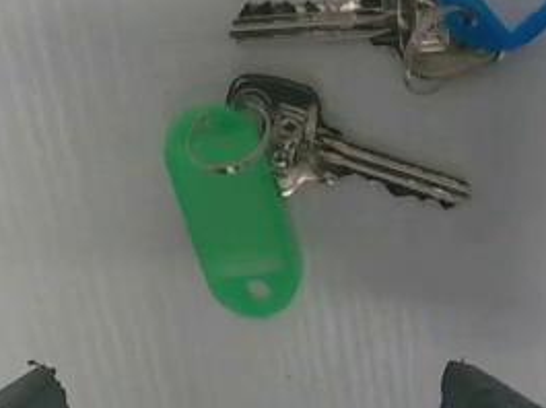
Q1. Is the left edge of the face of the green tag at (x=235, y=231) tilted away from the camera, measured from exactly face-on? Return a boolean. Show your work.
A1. Normal (right, down, forward): [-0.19, 0.33, -0.92]
Result: true

